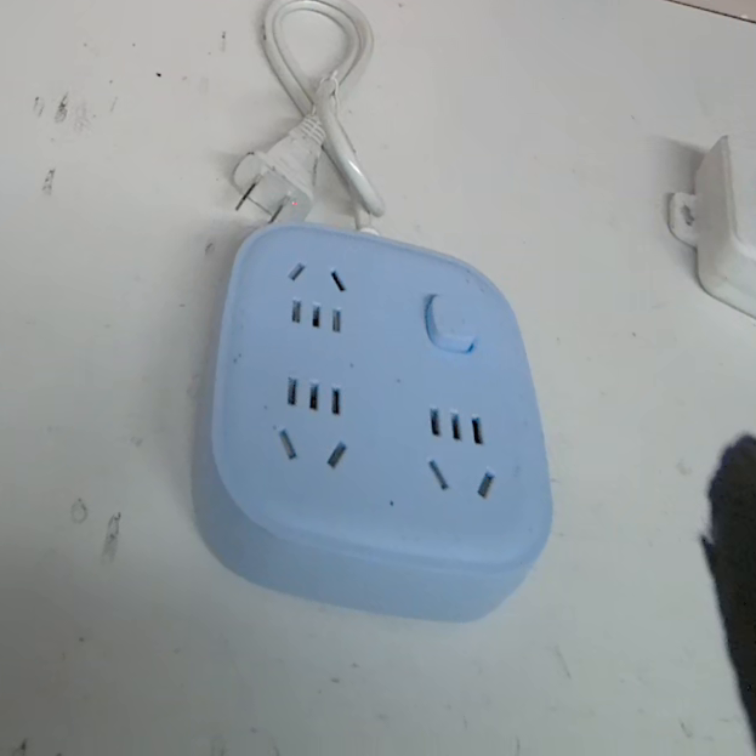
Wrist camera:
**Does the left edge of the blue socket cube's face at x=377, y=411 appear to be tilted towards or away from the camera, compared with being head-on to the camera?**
towards the camera

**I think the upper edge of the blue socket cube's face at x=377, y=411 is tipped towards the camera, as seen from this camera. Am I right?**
no

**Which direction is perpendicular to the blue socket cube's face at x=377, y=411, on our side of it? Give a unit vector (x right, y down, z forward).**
x=0.31, y=-0.53, z=-0.79

